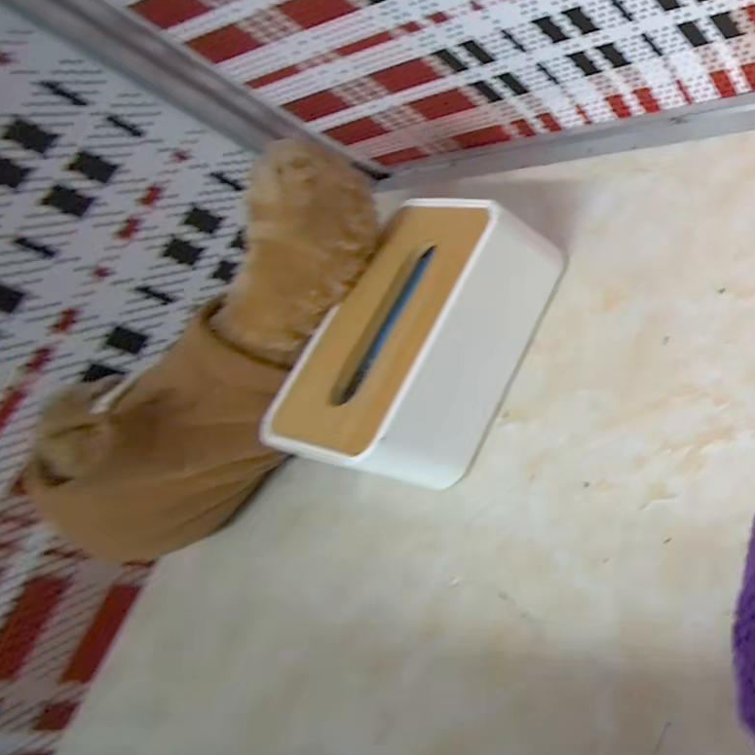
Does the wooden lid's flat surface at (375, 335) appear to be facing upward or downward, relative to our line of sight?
Upward
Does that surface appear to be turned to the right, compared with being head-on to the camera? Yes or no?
No
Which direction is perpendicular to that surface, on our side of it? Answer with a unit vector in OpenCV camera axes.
[-0.78, -0.43, -0.45]
